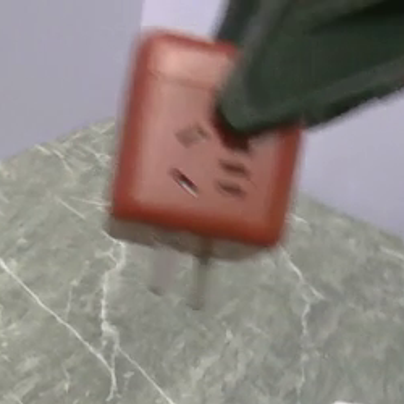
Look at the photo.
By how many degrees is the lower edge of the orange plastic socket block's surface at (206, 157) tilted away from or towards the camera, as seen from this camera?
towards by 12 degrees

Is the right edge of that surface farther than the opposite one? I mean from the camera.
yes

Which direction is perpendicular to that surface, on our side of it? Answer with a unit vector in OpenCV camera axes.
x=0.15, y=-0.15, z=-0.98

